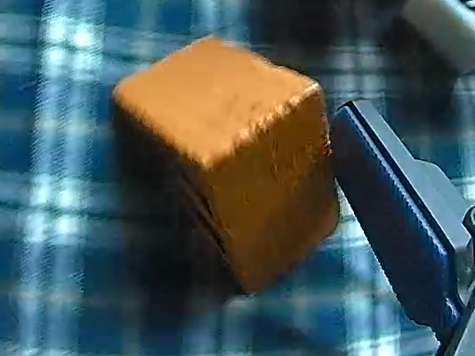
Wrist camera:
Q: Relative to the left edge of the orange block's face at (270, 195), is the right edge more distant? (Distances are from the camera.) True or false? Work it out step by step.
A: Normal (right, down, forward): [0.57, 0.39, -0.72]
Result: True.
